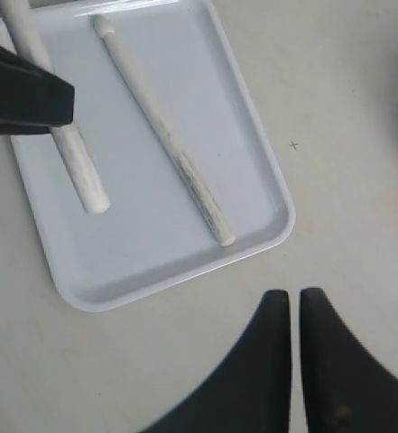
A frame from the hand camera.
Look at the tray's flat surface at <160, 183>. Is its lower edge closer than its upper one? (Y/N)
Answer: Y
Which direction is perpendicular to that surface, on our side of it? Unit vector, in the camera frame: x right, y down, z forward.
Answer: [0.03, -0.21, -0.98]
